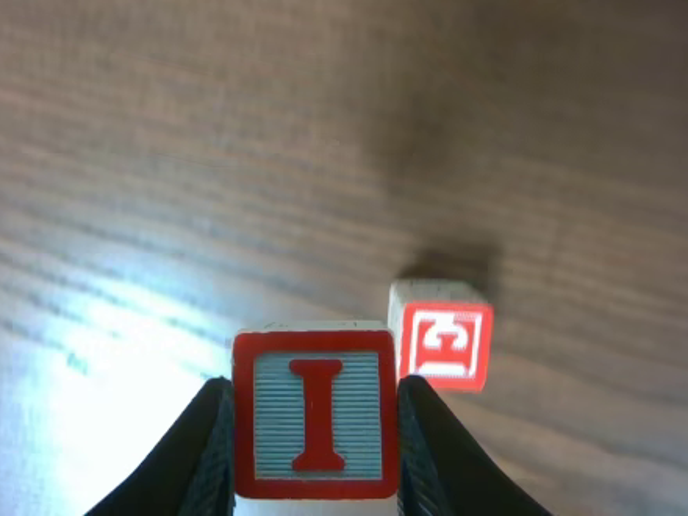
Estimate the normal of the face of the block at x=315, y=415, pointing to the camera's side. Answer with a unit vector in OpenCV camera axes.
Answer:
[-0.01, -0.06, -1.00]
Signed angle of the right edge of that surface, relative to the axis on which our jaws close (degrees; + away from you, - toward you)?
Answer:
-4
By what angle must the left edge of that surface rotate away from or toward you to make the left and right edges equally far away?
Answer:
Turn it 4 deg toward me
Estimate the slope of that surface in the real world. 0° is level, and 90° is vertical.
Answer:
16 deg
